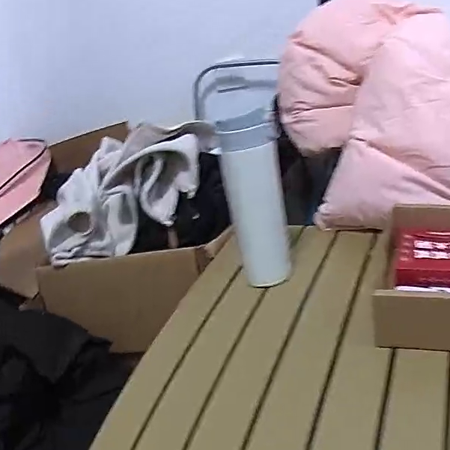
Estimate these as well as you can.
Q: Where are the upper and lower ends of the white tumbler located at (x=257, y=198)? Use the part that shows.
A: (x=243, y=111) and (x=273, y=285)
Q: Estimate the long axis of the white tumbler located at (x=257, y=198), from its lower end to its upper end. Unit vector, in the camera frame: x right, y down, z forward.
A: (-0.23, -0.89, -0.40)
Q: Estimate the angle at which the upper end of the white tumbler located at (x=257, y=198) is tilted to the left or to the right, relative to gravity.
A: 0°.
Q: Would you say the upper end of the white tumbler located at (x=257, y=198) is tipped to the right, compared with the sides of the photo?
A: No.
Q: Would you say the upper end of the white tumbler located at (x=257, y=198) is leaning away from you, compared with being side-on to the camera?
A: No.
